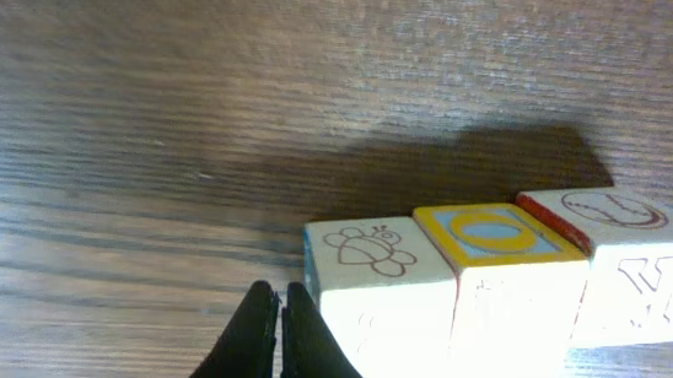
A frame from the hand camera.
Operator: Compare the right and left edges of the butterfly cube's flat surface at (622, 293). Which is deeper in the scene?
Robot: right
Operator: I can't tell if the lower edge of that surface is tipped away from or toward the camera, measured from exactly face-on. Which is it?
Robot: away
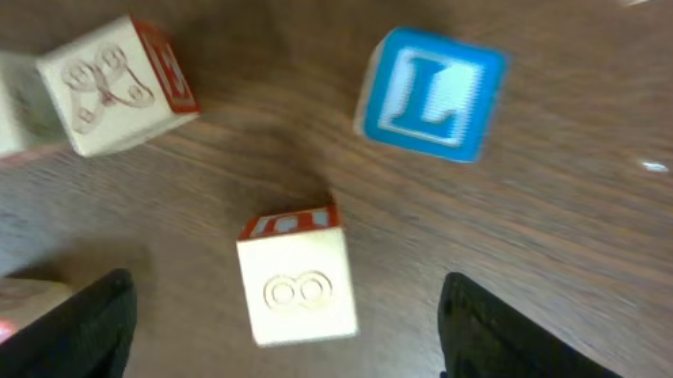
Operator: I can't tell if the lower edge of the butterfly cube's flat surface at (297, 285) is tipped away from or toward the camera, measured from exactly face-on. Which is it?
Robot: away
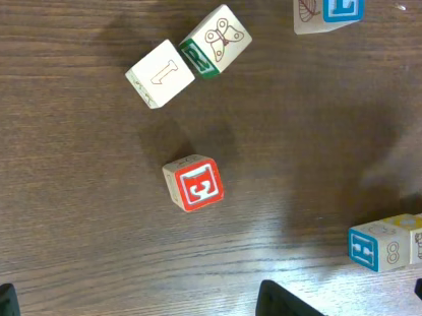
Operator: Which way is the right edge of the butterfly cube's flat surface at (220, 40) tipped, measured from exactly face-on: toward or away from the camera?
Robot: away
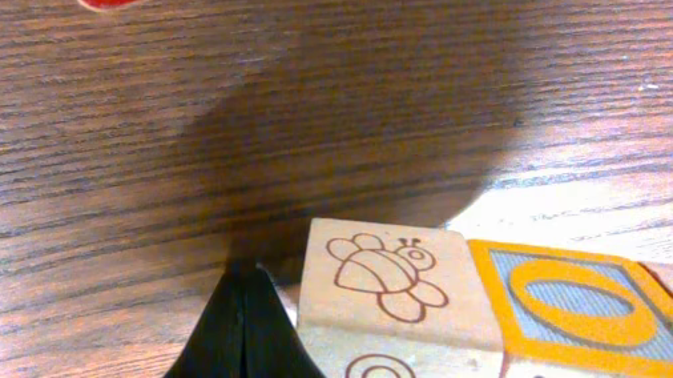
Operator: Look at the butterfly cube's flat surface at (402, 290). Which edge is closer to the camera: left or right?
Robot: left
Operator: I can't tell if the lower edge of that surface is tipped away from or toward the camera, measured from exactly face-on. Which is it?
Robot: toward
